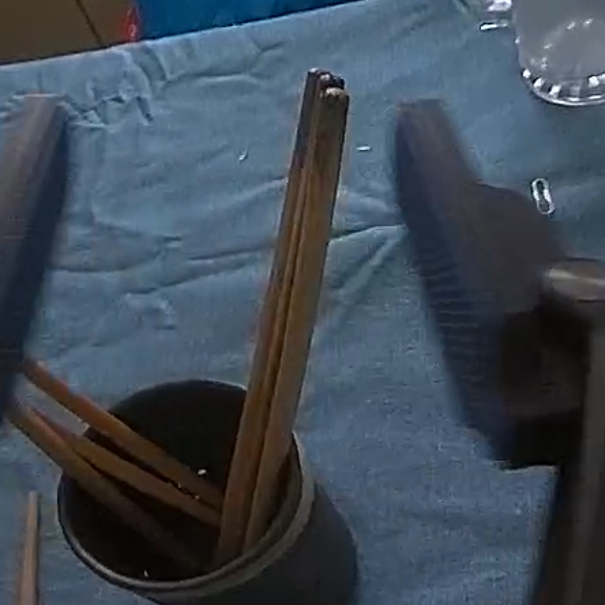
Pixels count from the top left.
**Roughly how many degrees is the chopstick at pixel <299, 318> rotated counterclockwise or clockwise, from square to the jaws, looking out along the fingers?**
7° clockwise.

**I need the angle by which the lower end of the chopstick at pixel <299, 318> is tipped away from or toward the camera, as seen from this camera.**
33° away.

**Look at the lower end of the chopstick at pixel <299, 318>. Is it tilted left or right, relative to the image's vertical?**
Left.

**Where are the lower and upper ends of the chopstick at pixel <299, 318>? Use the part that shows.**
<252, 548> and <338, 82>

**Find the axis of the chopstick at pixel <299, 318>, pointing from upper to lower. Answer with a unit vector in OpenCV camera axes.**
(-0.14, 0.86, 0.48)

